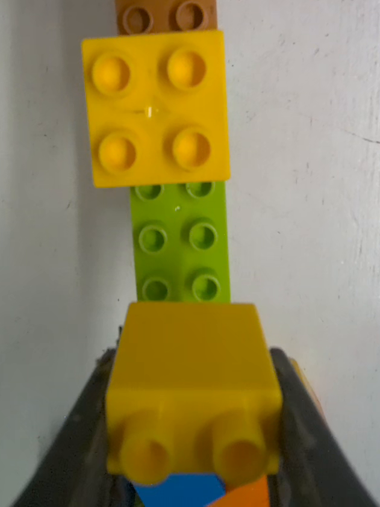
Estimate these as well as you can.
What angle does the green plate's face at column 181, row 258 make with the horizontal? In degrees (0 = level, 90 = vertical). 2°
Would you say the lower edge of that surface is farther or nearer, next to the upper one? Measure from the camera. farther
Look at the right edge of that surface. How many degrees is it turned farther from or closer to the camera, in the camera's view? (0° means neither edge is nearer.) closer by 2°
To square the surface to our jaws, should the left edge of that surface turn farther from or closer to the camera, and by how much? 0°
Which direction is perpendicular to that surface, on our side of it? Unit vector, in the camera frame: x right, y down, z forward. (-0.01, 0.32, -0.95)
